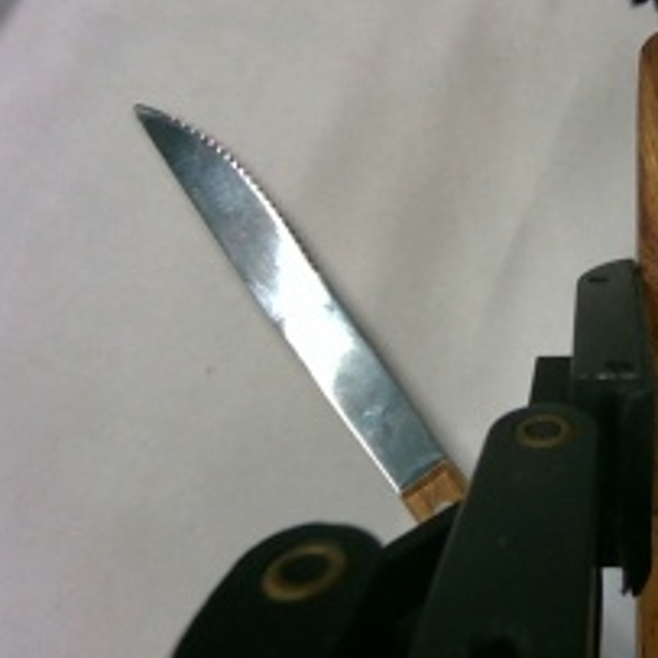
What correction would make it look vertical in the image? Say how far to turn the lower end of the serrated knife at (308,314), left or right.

Turn it 35 degrees left.

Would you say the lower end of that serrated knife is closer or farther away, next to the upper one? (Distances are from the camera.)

Closer.

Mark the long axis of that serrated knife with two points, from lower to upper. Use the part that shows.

(443,509) and (158,96)

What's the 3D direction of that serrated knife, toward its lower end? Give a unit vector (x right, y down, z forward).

(0.54, 0.82, -0.19)

